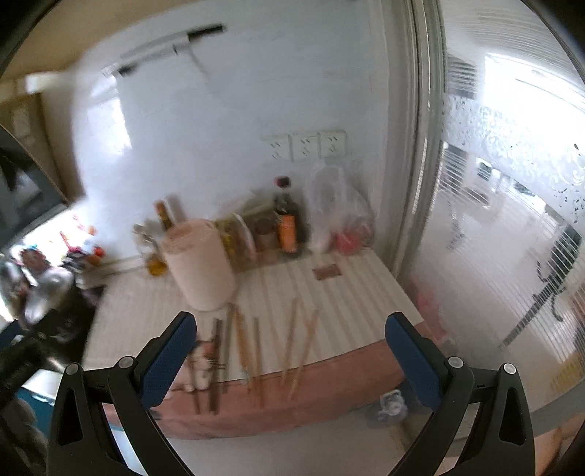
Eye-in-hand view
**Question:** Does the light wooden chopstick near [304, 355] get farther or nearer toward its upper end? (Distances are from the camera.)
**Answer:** Farther.

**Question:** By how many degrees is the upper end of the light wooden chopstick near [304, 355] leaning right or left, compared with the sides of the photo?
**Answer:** 17 deg right.

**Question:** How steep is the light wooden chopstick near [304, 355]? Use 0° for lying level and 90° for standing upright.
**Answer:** 0 deg.

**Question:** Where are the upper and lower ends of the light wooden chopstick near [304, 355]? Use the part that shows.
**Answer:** [317, 308] and [290, 400]

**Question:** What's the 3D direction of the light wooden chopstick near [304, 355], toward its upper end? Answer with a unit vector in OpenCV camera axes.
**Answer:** [0.28, -0.60, 0.75]

